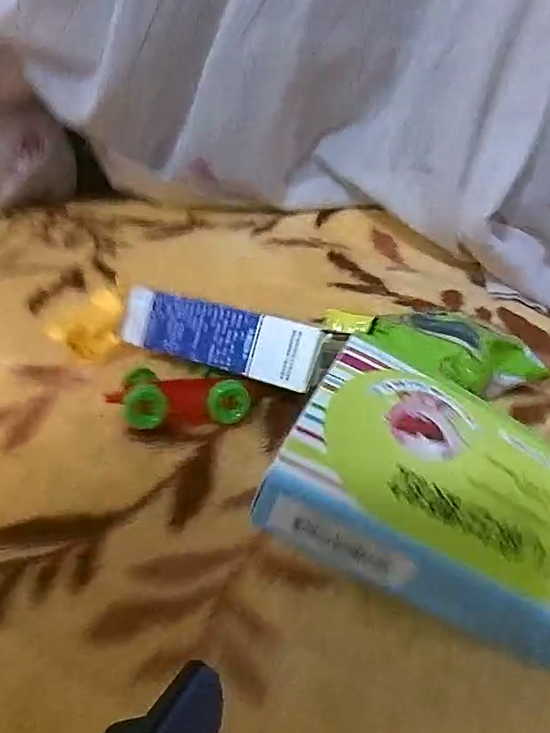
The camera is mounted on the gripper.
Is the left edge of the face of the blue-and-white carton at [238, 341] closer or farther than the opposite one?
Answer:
farther
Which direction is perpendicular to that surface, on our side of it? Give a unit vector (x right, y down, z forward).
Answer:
x=-0.43, y=-0.03, z=-0.90
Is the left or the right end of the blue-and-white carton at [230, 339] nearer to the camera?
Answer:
right
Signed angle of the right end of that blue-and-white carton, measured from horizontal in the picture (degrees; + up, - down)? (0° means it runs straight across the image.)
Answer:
-14
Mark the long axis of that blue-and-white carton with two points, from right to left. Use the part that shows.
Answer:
[339, 369] and [121, 314]
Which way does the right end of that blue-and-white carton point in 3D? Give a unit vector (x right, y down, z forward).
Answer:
x=0.87, y=0.26, z=-0.42
